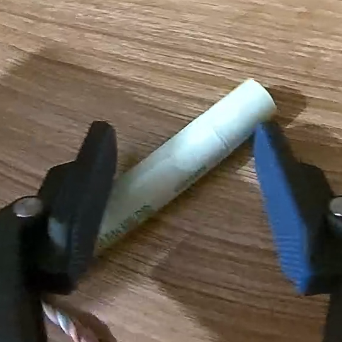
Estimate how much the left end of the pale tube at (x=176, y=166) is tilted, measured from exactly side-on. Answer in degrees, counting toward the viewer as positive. 4
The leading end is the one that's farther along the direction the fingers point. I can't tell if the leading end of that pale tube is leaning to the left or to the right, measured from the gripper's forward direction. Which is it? Right.
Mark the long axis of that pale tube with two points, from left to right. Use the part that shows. (x=86, y=239) and (x=263, y=88)
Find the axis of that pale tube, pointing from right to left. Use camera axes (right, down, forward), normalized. (-0.75, 0.66, -0.04)
